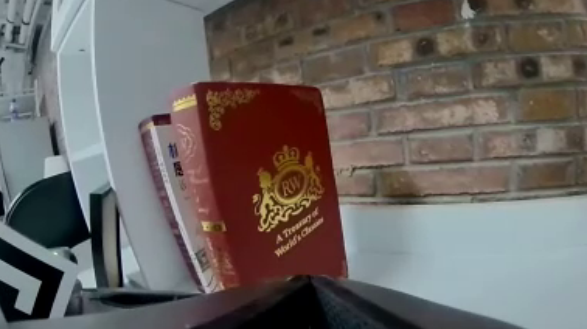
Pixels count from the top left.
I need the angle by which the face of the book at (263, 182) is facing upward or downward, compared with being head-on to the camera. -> 3° downward.
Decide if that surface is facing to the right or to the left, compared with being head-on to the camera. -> To the right.
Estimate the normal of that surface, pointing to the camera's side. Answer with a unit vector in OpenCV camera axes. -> x=0.65, y=-0.01, z=-0.76
